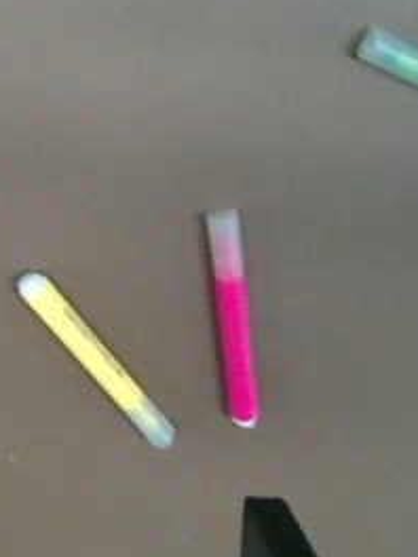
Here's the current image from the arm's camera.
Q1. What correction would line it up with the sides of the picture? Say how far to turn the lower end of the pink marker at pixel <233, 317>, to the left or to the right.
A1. turn it left by 7°

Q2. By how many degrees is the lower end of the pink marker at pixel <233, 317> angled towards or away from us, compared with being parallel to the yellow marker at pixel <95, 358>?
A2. towards by 4°

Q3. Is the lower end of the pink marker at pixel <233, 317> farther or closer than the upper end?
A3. farther

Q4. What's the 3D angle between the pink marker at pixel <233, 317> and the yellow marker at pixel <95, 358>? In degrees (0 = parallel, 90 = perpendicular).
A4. 25°

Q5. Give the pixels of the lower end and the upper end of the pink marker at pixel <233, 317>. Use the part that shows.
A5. <246, 427> and <221, 210>

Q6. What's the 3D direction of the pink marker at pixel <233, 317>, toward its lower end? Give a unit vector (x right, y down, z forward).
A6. (0.11, 0.87, 0.48)

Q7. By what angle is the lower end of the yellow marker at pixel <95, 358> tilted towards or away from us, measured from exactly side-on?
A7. away by 32°

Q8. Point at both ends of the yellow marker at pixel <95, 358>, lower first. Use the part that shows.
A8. <170, 443> and <23, 276>

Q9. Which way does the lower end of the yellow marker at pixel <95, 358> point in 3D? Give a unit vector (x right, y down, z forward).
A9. (0.50, 0.68, 0.53)

